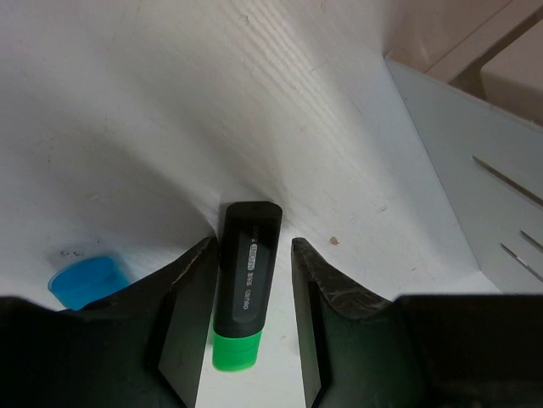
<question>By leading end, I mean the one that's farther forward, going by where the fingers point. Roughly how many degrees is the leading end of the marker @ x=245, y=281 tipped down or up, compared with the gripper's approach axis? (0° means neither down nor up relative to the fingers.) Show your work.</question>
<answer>Ends: upper x=257, y=200; lower x=232, y=371
Axis, lower to upper (right, down, forward): (0.15, -0.89, -0.43)
Fingers: (0.00, -0.77, 0.64)
Result: 66 degrees up</answer>
